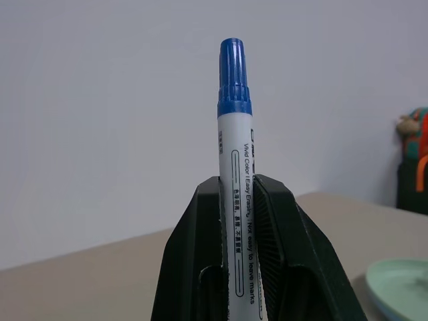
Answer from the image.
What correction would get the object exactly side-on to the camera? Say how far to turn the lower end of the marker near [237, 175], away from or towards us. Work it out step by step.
Ends: lower [245, 320]; upper [229, 38]
Axis, upper to lower (right, down, forward): [0.04, 0.98, -0.17]
Result: Turn it 8 deg away from us.
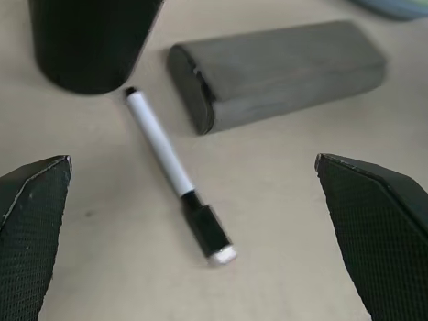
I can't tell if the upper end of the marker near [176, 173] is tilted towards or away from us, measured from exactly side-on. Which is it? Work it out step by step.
Ends: upper [128, 87]; lower [225, 264]
Axis, lower to upper (right, down, forward): [-0.49, -0.82, 0.28]
Result: Away.
